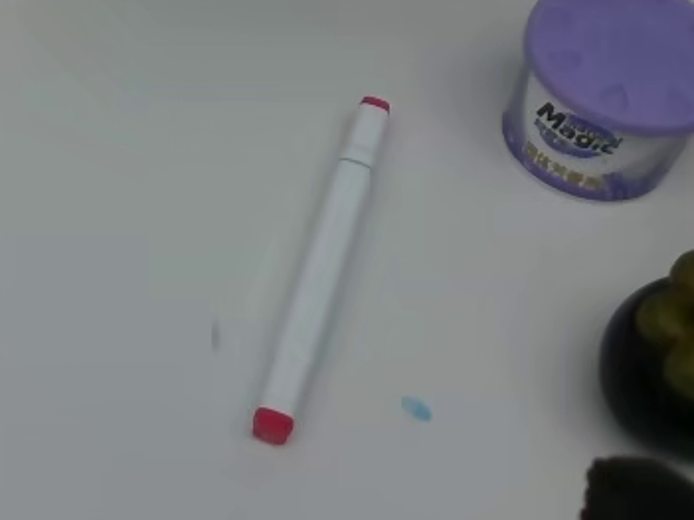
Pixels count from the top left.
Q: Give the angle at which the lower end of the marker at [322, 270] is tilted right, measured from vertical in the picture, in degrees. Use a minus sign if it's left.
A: -17
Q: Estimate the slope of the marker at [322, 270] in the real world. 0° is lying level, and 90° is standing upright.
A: 1°
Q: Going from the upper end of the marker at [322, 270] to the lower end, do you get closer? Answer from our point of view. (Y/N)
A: Y
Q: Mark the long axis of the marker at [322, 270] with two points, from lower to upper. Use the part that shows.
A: [269, 442] and [375, 97]
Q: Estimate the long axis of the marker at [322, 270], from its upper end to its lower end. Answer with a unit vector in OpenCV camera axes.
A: (-0.23, 0.79, -0.57)
